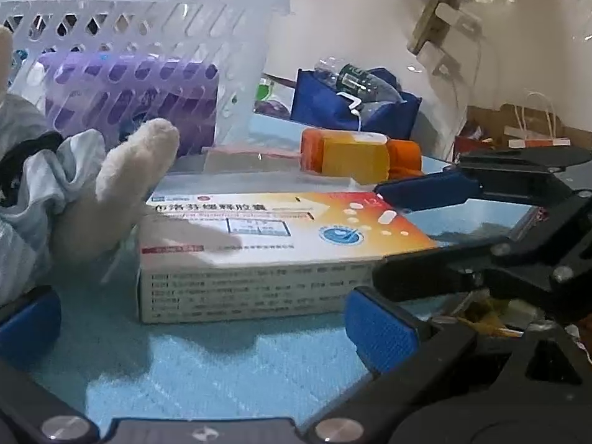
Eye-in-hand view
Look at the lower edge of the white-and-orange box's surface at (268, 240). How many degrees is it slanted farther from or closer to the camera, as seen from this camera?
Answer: closer to the camera by 61 degrees
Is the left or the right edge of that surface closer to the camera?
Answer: the left edge
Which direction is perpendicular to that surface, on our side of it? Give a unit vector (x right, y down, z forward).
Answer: (0.12, -0.89, -0.44)
